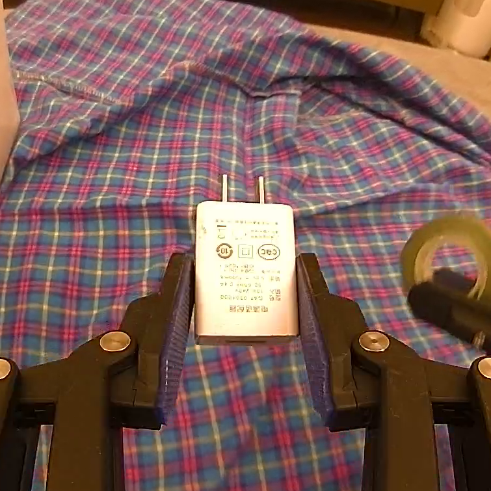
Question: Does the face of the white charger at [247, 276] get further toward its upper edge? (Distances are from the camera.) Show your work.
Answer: Normal (right, down, forward): x=0.10, y=-0.28, z=-0.96
Result: Yes.

